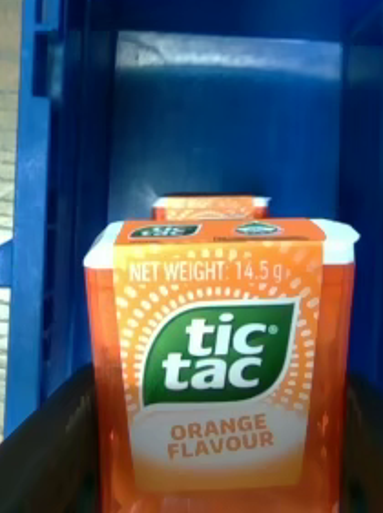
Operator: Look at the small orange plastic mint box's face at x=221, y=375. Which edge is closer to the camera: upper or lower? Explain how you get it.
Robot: Normal (right, down, forward): (0.01, 0.24, -0.97)
Result: upper
